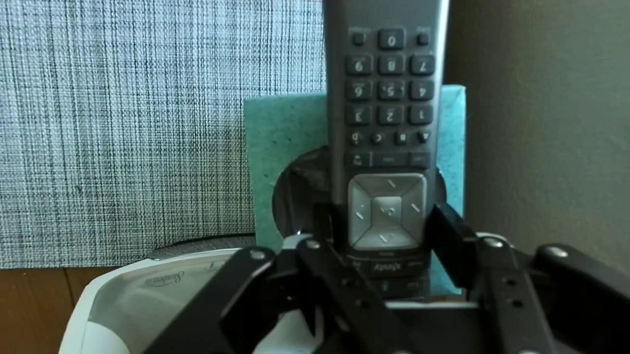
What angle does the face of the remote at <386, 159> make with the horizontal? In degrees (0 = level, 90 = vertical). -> 5°
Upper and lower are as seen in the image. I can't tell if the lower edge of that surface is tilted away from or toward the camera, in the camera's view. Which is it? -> away from the camera
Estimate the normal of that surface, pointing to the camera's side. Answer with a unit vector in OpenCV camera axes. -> [0.01, 0.22, -0.98]
